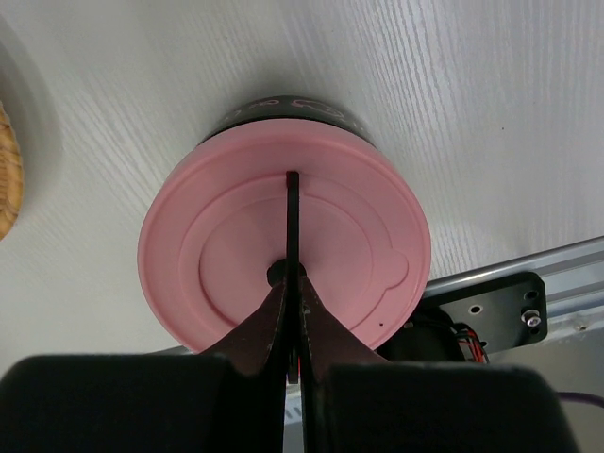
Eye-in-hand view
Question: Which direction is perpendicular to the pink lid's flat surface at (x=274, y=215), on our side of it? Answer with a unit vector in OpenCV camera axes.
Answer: [0.00, 0.46, -0.89]

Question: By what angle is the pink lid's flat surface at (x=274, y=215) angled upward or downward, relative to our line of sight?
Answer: 26 degrees downward

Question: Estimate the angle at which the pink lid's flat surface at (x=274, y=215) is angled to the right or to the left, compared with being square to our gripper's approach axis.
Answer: 0 degrees

